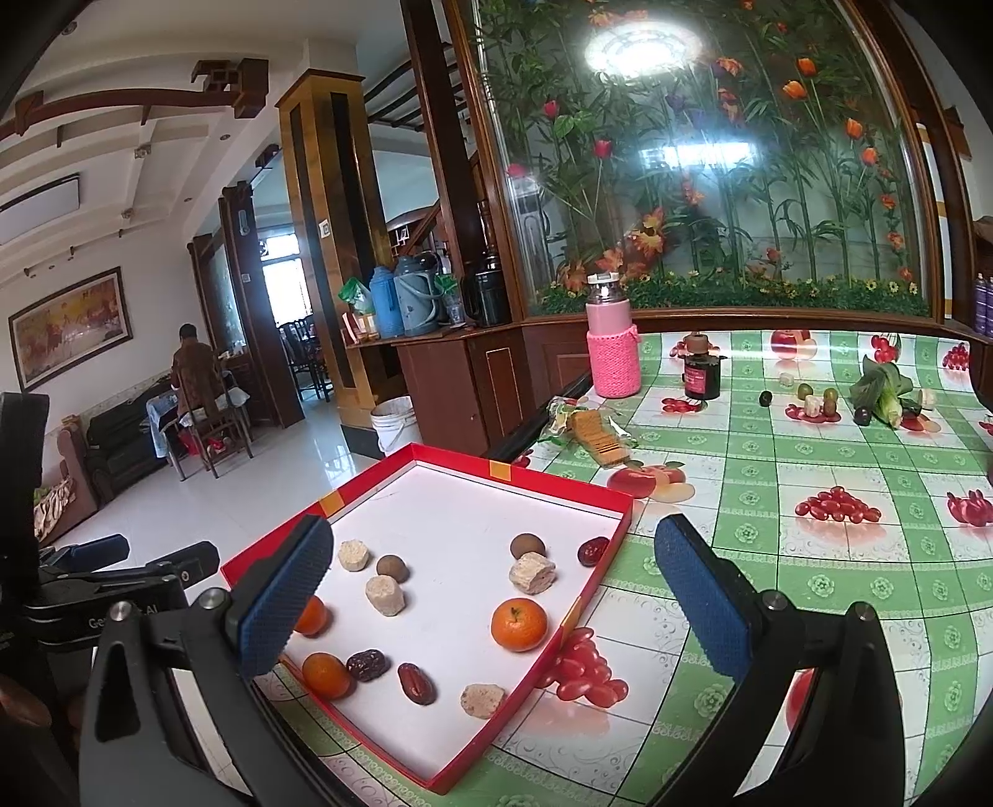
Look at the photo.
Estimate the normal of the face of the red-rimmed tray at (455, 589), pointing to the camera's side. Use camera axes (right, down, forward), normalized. x=-0.14, y=-0.92, z=-0.37
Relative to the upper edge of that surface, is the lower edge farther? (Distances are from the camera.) no
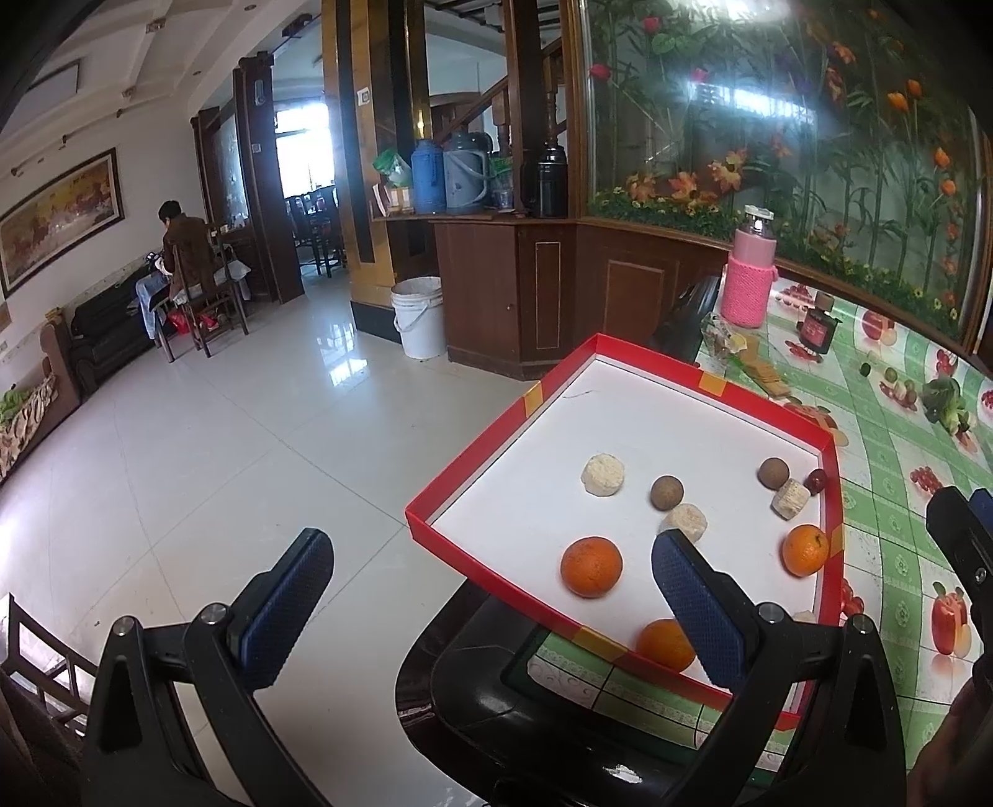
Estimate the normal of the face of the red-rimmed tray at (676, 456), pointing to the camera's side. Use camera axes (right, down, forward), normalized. x=0.00, y=-0.79, z=-0.62
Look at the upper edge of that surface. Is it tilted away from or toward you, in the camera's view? away
